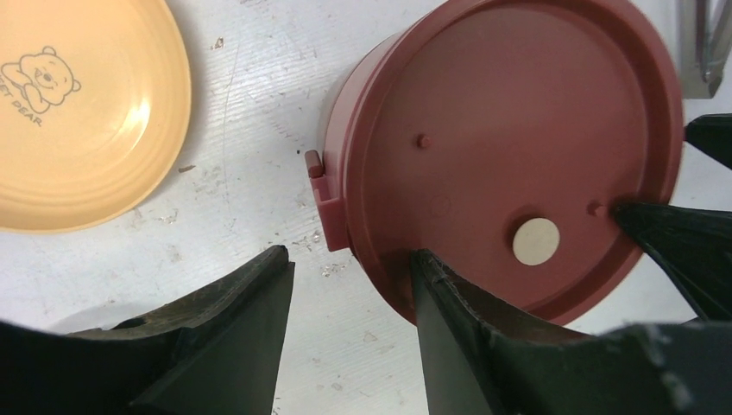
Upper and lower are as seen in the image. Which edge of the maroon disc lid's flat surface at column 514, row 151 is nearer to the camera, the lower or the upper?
the upper edge
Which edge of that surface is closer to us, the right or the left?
the left edge
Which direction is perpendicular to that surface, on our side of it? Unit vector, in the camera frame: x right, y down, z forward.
x=0.21, y=0.26, z=-0.94
